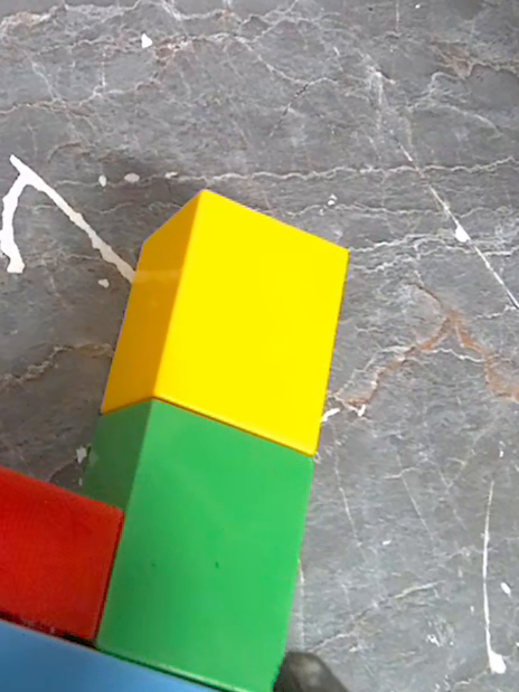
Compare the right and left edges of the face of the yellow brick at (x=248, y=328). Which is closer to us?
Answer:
The left edge
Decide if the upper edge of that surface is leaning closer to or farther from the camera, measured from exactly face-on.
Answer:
Farther from the camera
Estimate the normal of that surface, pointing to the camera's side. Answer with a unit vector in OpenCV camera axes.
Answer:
(0.47, -0.17, -0.86)
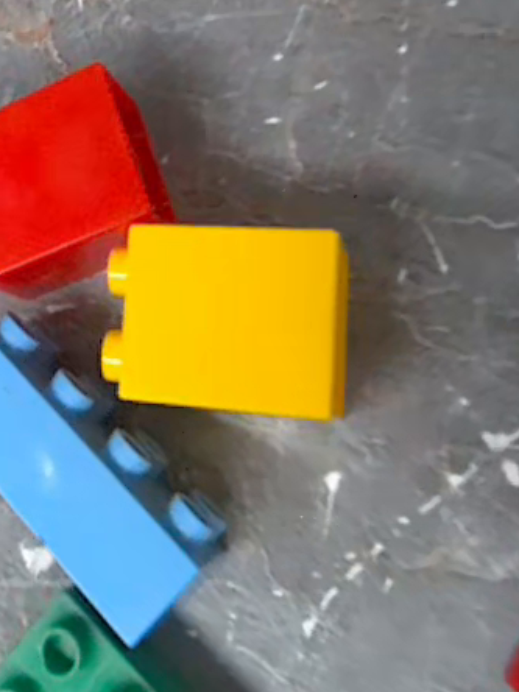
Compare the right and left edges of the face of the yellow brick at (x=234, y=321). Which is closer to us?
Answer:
The right edge
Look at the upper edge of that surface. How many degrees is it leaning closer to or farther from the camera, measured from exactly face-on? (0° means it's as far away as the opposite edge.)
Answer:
5 degrees farther from the camera
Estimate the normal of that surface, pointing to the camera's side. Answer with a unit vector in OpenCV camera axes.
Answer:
(-0.13, -0.07, -0.99)
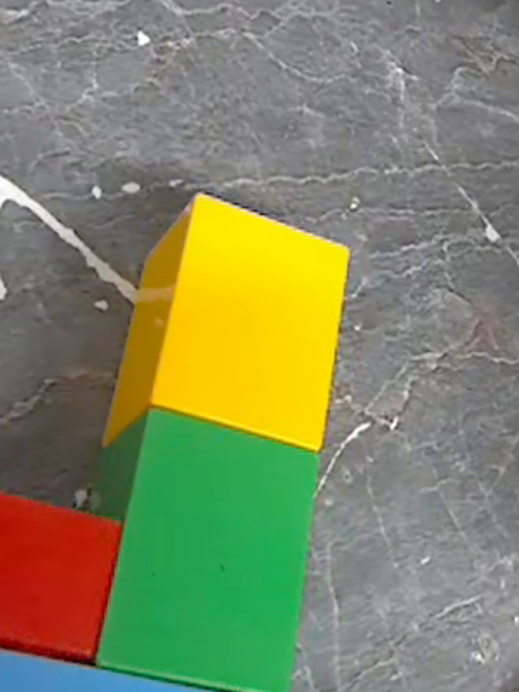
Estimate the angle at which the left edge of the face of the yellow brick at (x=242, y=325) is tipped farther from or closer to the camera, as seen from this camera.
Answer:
21 degrees closer to the camera
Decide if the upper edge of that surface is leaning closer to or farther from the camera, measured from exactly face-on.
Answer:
Farther from the camera
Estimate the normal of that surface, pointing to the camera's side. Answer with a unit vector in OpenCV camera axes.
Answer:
(0.36, -0.29, -0.89)
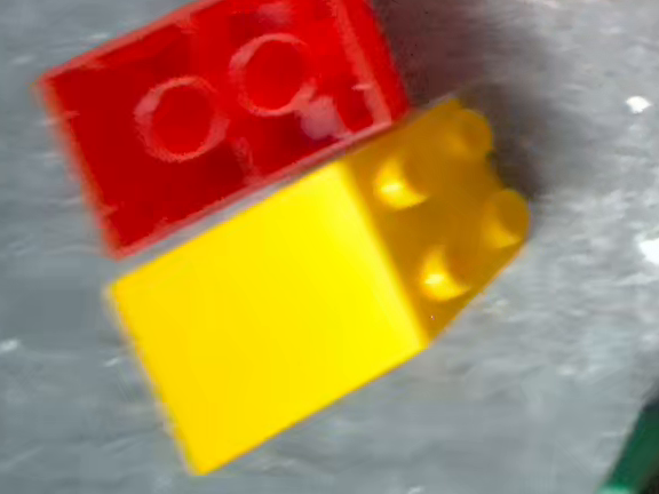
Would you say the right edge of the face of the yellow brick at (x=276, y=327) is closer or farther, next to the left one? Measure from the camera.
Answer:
Closer
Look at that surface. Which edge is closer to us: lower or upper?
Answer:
The upper edge
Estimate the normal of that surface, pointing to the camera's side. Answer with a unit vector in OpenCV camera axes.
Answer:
(-0.55, 0.34, -0.76)
